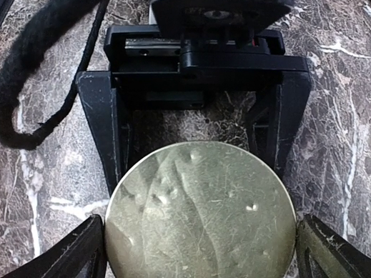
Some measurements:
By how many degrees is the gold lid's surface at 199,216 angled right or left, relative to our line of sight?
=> 3 deg right
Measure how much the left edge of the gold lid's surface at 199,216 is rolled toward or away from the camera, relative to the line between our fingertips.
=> 4 deg toward the camera
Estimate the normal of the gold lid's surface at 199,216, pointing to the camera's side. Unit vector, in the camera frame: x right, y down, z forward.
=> x=0.00, y=-0.34, z=-0.94
